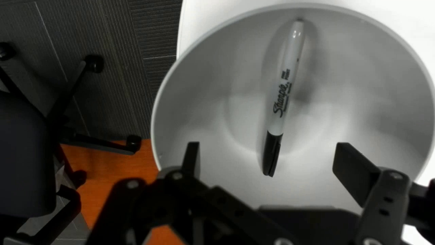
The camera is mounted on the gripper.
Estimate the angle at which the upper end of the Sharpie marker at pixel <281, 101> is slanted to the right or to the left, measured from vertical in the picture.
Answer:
12° right.
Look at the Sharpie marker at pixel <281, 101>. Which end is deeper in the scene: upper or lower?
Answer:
Lower.
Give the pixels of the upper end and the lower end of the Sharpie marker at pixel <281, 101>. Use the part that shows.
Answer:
<298, 20> and <266, 175>
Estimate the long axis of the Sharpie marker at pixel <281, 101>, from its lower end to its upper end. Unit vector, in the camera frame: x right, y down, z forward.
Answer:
[0.03, -0.83, -0.56]
